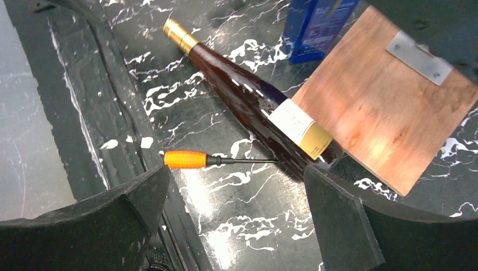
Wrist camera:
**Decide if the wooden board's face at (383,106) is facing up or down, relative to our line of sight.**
up

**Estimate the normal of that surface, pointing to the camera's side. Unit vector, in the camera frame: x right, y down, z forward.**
x=-0.03, y=-0.15, z=-0.99

